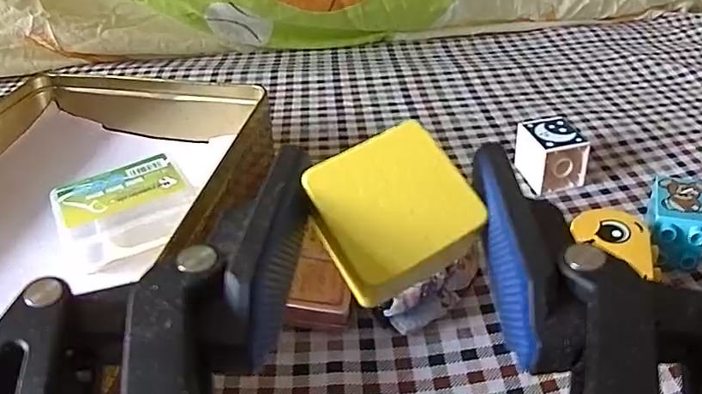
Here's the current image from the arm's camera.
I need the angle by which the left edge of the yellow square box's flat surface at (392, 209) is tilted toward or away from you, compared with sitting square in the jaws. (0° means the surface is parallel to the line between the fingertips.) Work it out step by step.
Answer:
Normal (right, down, forward): (-0.09, -0.38, -0.92)
Line between the fingertips: (1.00, 0.01, -0.06)
Result: 2 deg away from me
